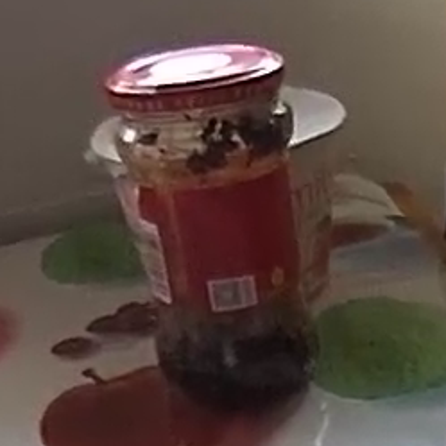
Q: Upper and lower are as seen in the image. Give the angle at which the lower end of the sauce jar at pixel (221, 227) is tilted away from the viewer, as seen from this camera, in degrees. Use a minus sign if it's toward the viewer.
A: 22
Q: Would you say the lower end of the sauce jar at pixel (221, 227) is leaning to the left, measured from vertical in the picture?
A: No
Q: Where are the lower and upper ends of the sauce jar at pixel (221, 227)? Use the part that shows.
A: (251, 409) and (188, 46)
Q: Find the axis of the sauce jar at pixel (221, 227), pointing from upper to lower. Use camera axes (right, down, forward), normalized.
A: x=0.15, y=0.92, z=0.35
